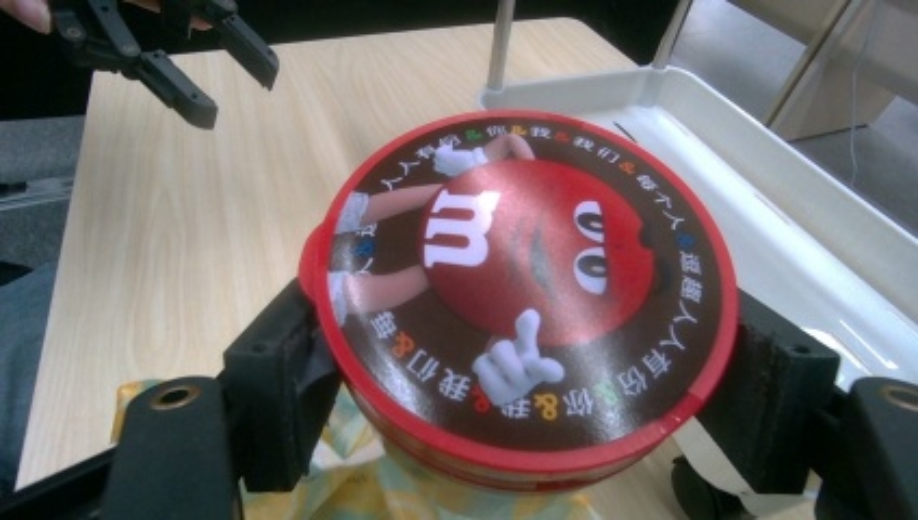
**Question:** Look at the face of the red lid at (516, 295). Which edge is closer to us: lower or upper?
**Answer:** lower

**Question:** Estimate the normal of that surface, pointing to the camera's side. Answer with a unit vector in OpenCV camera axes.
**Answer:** x=0.03, y=-0.56, z=-0.83

